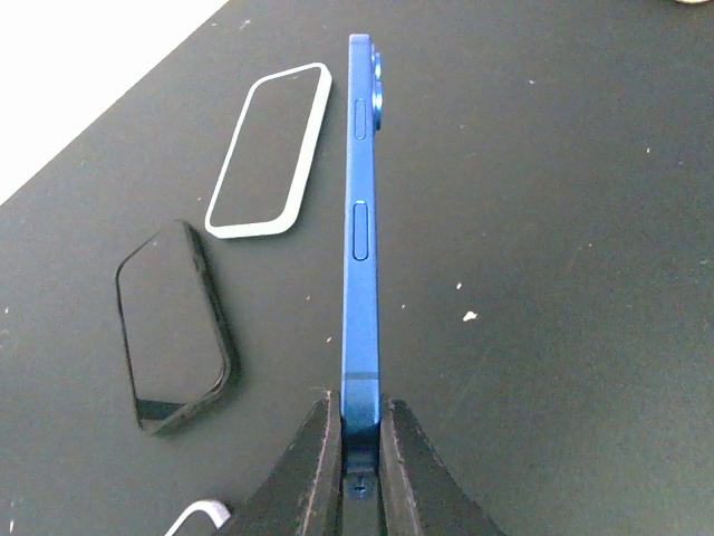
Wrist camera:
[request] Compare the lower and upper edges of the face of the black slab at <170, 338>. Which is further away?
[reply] The upper edge
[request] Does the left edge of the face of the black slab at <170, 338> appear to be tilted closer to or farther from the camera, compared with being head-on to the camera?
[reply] Farther from the camera
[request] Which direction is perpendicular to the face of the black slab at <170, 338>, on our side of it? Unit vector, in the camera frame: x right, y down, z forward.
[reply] (-0.42, -0.40, -0.82)
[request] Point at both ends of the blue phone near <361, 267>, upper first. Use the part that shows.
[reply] <365, 35> and <357, 497>
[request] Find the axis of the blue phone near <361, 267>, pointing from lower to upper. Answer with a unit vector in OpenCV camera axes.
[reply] (0.02, -0.85, 0.52)
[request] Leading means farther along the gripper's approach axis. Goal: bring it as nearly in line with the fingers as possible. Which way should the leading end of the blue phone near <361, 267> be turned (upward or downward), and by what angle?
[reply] Turn it downward by 34°
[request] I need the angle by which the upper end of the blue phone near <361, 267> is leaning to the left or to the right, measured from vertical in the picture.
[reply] To the right by 1°
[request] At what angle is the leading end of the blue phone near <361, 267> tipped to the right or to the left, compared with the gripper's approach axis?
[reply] To the right by 1°
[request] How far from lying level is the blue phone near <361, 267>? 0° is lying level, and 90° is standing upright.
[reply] 4°
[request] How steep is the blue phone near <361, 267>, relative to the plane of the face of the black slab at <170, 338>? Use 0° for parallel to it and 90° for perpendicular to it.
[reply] 5°
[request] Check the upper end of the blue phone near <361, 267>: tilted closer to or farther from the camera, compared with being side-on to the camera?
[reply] Farther from the camera
